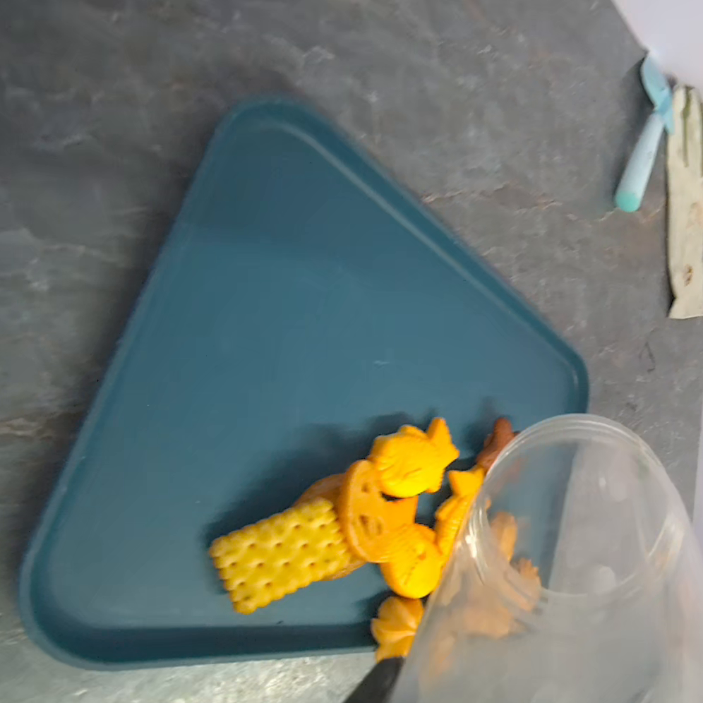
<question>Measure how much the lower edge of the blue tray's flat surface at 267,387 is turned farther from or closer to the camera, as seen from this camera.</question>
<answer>3 degrees farther from the camera.</answer>
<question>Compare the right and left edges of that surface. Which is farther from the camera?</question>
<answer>The right edge.</answer>
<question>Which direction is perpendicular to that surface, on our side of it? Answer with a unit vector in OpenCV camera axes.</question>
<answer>(0.53, 0.01, -0.85)</answer>
